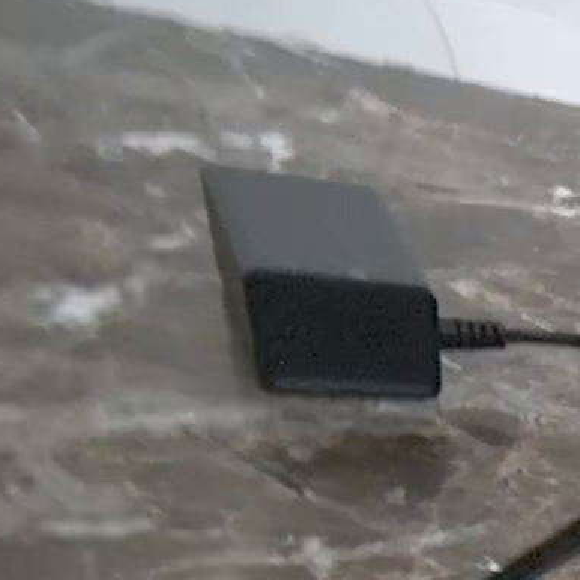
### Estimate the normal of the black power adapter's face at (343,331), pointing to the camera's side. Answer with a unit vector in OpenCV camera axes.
x=0.07, y=0.39, z=-0.92

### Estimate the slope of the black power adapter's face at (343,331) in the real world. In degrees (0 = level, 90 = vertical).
88 degrees

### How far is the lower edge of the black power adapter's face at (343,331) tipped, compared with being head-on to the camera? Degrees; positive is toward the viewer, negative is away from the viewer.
-24

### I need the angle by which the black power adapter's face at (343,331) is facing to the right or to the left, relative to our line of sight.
right by 6 degrees

